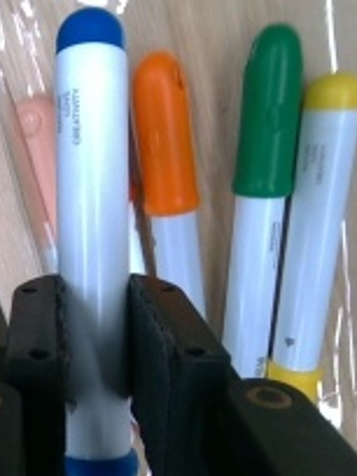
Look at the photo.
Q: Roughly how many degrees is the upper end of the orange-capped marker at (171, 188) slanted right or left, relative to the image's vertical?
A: Left by 7°
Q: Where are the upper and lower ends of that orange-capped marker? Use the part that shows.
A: (155, 52) and (185, 315)
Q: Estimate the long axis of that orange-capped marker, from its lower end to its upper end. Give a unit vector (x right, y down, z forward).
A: (-0.12, -0.97, -0.22)
